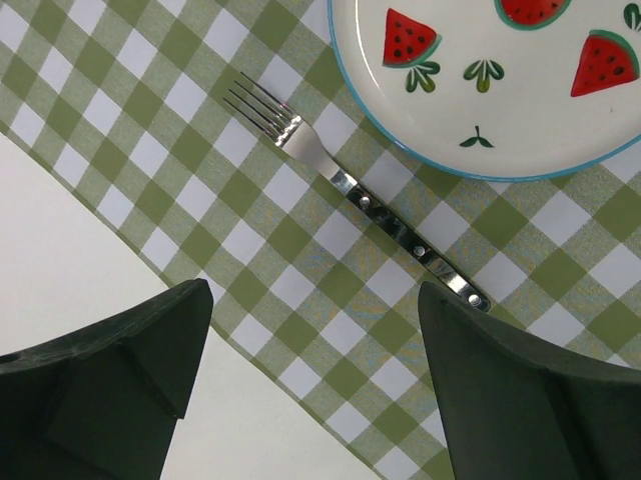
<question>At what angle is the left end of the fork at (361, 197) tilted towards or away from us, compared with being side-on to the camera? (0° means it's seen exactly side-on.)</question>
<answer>7 degrees away from us</answer>
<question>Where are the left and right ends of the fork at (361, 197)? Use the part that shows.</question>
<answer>(232, 84) and (488, 309)</answer>
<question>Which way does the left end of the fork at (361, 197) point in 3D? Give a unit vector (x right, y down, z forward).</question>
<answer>[-0.74, -0.67, 0.11]</answer>
